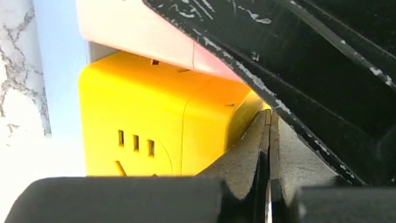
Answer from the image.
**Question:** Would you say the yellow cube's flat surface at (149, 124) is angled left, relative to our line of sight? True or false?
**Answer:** true

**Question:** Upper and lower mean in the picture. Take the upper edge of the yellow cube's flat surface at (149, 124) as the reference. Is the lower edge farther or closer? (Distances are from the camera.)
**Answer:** farther

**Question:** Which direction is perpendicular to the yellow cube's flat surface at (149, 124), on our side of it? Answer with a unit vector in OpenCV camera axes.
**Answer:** (-0.49, 0.43, -0.76)

